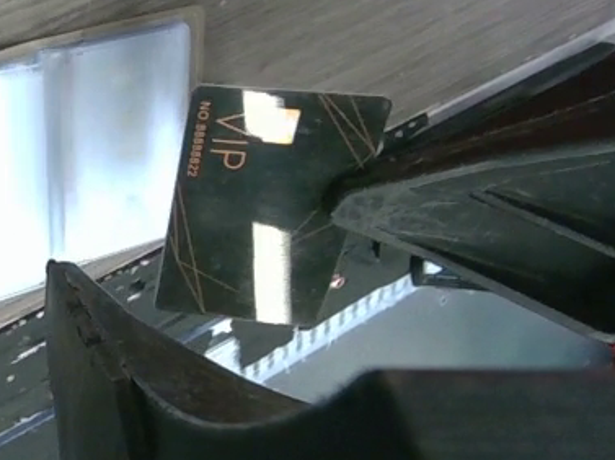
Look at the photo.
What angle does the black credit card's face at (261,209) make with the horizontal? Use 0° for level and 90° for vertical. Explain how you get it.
Normal (right, down, forward): x=0.22, y=0.54, z=-0.81
Up: x=0.72, y=0.42, z=-0.55
Result: 34 deg
